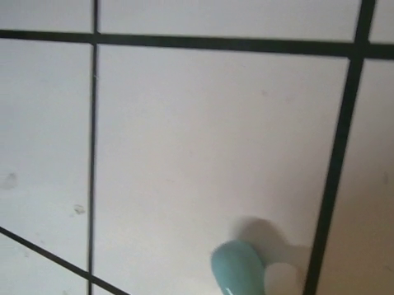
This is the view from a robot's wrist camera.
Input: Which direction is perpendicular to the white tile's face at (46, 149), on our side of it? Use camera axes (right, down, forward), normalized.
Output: [-0.63, 0.02, -0.78]
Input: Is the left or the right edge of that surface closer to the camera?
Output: The right edge.
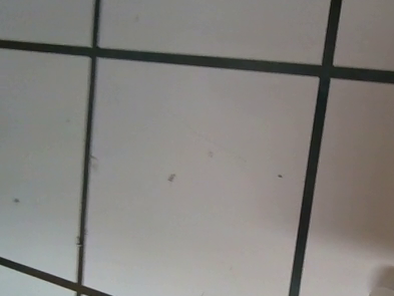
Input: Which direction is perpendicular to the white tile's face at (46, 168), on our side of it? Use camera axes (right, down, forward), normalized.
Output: [-0.60, -0.03, -0.80]
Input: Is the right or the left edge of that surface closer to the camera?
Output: The right edge.
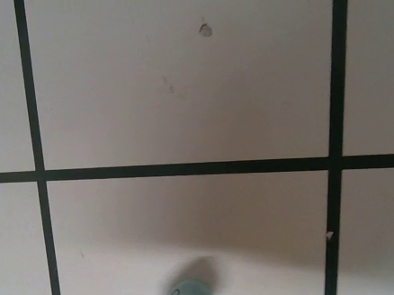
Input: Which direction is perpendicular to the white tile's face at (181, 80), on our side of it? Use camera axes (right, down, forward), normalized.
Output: [-0.16, 0.02, -0.99]
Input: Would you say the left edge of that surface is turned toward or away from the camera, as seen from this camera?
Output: Away from the camera.
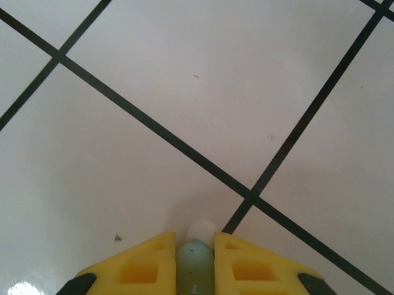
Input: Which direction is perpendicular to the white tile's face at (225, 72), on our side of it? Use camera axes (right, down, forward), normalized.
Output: [0.03, -0.15, -0.99]
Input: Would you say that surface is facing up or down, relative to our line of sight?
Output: Up.
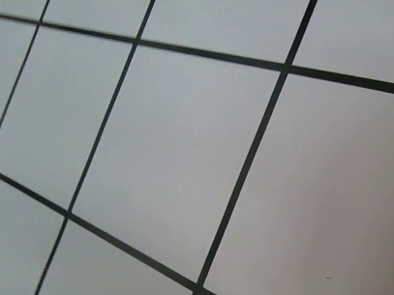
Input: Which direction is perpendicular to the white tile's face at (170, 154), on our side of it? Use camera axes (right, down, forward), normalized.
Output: [-0.64, -0.34, -0.70]
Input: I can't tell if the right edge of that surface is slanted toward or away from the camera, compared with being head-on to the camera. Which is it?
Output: Toward the camera.
